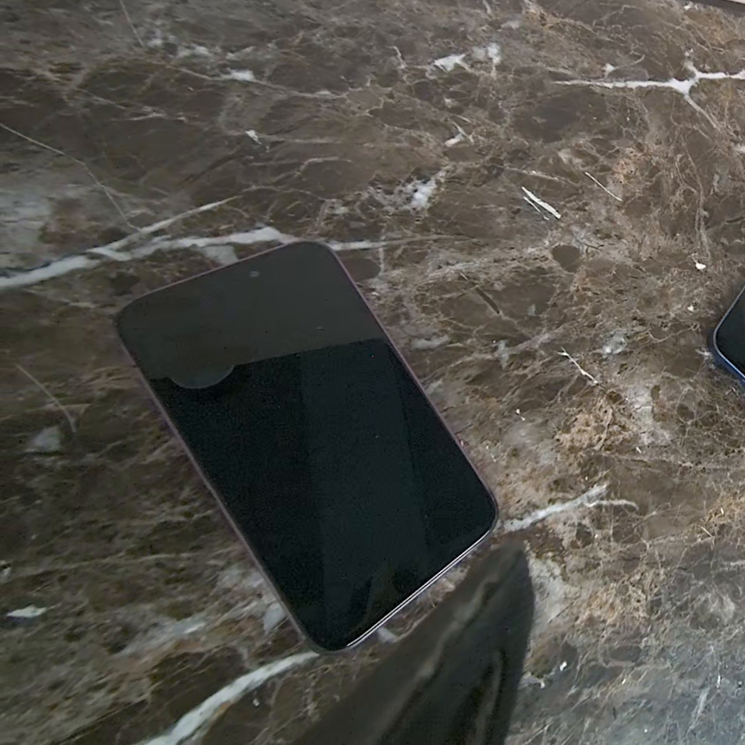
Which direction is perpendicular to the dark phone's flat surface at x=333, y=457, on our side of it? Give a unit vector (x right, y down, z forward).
[-0.04, -0.28, -0.96]
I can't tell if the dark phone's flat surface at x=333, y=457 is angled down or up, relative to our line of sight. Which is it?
Up
